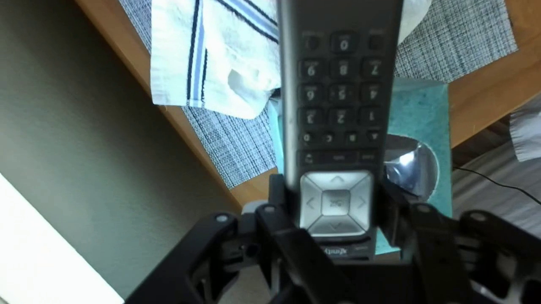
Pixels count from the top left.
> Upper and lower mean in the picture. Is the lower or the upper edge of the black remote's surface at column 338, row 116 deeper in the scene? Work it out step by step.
Normal (right, down, forward): x=0.03, y=0.35, z=-0.94
Result: lower
